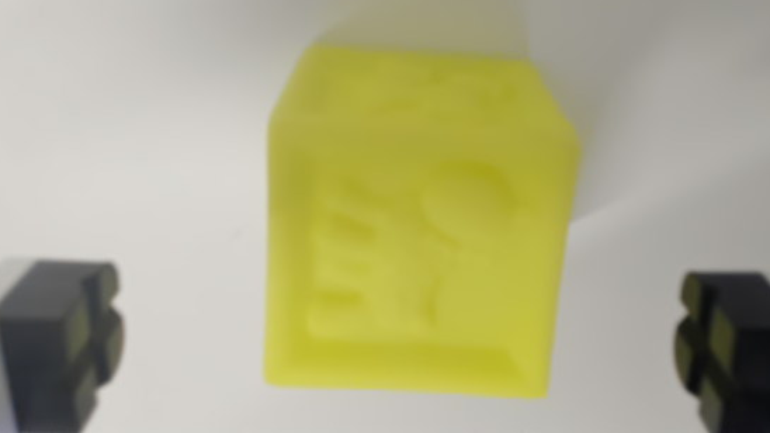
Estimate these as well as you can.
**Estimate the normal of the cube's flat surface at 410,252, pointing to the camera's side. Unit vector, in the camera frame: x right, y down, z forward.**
[0.06, 0.46, -0.89]

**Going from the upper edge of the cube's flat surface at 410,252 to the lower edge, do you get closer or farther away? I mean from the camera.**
farther away

